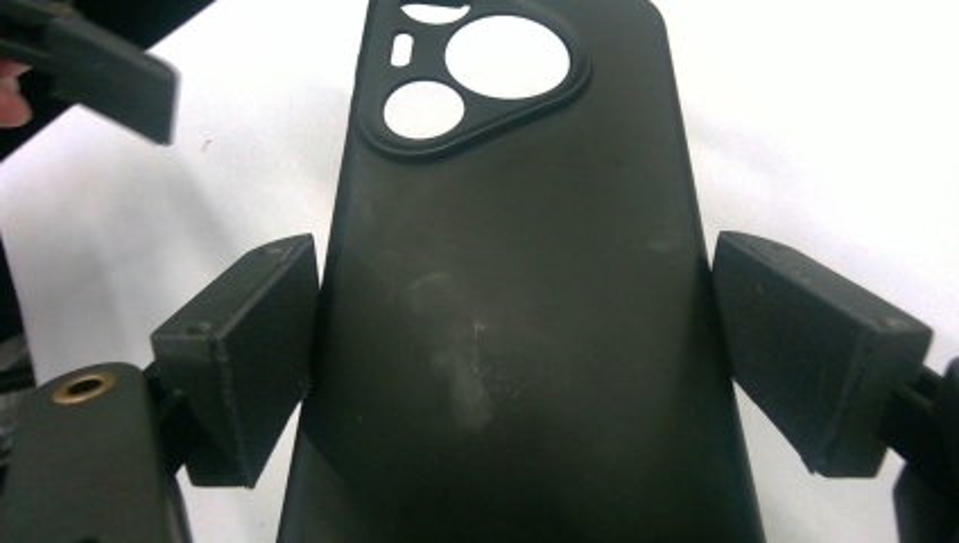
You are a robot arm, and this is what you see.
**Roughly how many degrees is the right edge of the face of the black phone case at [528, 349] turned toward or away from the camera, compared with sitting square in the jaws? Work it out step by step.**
Normal (right, down, forward): (-0.02, -0.35, -0.94)
Line between the fingertips: (1.00, 0.01, 0.01)
Result: toward the camera by 1 deg

